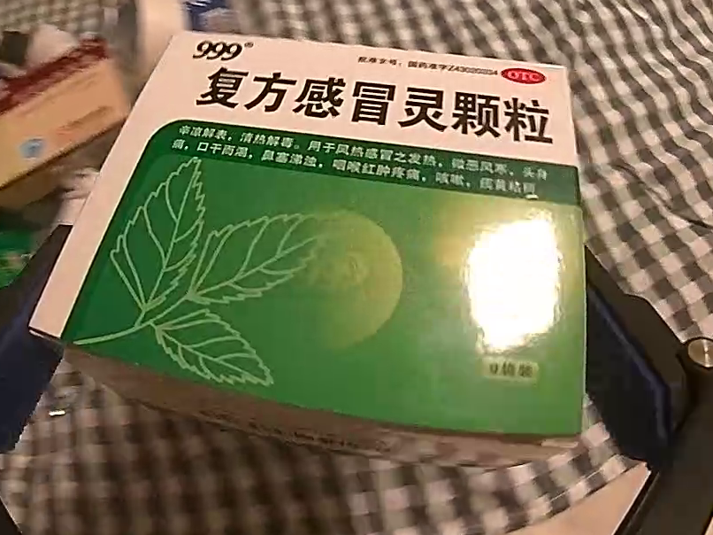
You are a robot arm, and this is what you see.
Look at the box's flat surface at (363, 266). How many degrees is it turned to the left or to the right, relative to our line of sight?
1° to the left
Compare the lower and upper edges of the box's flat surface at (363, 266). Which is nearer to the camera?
The lower edge
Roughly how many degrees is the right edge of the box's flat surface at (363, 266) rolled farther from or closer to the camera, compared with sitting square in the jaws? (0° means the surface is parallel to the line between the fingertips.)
5° closer to the camera
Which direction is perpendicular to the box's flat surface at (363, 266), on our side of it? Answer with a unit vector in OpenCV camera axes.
(-0.02, -0.38, -0.92)
